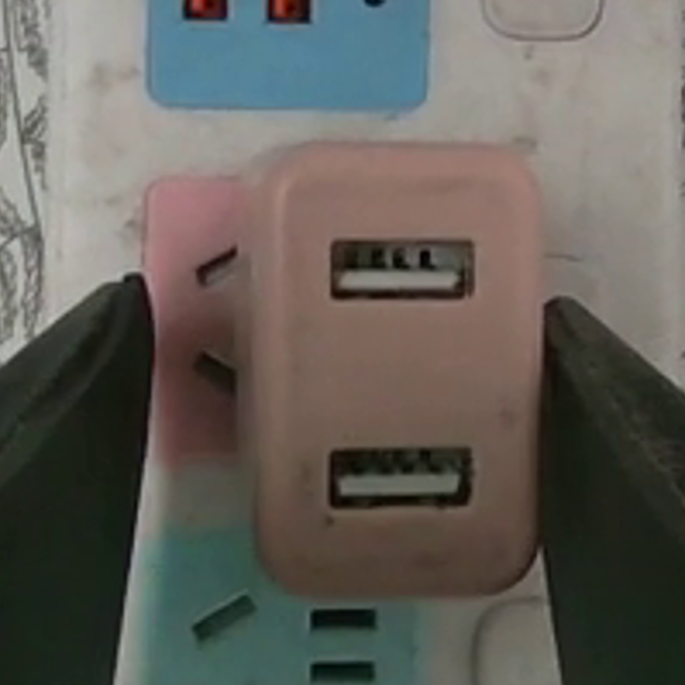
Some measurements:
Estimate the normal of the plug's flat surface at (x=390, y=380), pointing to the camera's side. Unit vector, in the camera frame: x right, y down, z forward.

(0.10, 0.12, -0.99)

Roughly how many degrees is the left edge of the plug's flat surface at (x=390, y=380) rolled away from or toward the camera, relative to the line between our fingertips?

6 degrees toward.

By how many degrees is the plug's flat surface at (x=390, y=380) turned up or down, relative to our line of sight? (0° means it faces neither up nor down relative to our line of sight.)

9 degrees down.

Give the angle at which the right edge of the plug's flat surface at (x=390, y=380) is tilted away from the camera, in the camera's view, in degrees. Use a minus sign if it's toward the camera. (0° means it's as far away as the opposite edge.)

8

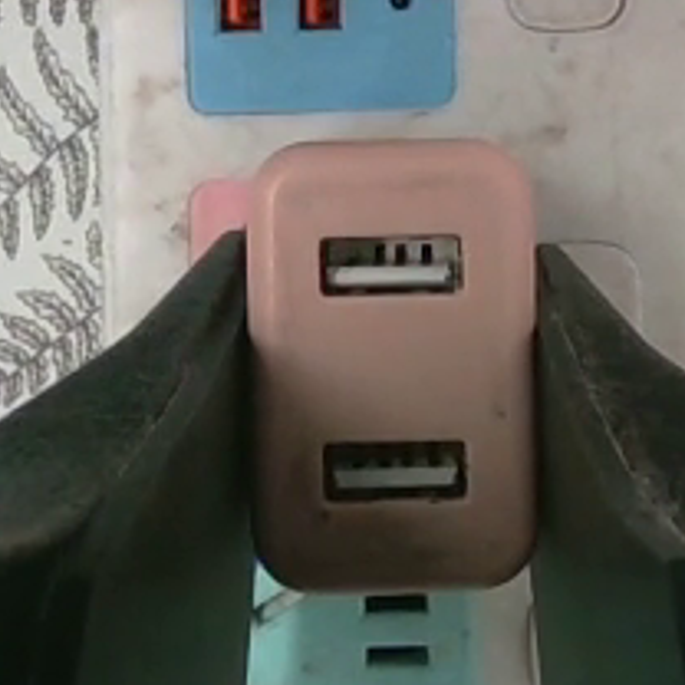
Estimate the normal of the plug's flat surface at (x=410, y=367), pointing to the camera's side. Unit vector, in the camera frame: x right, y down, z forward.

(-0.05, 0.08, -1.00)

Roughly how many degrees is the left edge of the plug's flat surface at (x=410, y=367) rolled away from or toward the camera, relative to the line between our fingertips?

0 degrees.

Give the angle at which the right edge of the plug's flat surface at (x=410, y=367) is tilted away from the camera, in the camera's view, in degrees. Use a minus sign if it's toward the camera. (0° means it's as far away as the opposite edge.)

0

